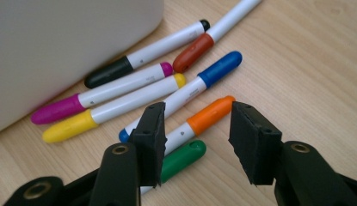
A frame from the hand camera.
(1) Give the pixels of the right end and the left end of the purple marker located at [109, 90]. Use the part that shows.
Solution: [171, 66] and [31, 121]
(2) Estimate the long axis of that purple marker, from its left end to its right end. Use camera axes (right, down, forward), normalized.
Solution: (0.92, -0.39, 0.11)
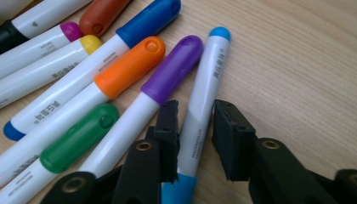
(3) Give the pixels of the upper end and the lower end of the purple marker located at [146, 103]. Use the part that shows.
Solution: [197, 37] and [90, 177]
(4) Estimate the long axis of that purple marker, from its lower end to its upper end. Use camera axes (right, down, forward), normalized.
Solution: (0.58, -0.80, 0.18)
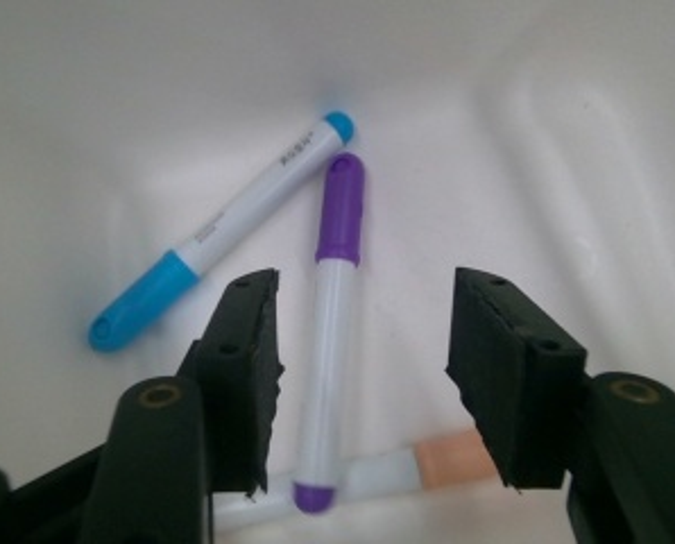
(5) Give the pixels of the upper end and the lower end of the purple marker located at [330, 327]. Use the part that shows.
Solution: [347, 154] and [313, 513]
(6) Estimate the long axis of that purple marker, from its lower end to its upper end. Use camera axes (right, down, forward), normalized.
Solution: (0.09, -0.98, 0.17)
